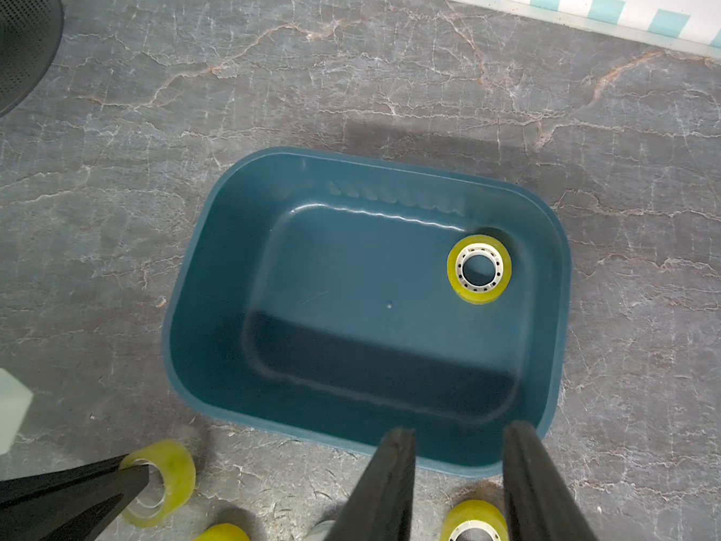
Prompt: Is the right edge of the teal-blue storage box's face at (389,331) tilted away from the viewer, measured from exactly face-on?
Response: No.

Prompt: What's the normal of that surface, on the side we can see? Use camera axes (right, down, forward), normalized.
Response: (-0.31, -0.20, -0.93)

